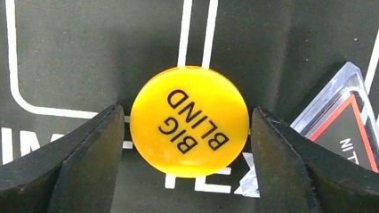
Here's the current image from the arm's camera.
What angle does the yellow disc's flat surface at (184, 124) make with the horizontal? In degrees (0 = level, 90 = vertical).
9 degrees
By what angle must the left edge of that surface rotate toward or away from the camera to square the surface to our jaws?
turn it away from the camera by 1 degree
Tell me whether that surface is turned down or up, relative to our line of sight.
down
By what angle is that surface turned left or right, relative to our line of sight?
left by 1 degree
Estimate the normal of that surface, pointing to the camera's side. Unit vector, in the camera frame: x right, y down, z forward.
[0.00, 0.26, -0.97]
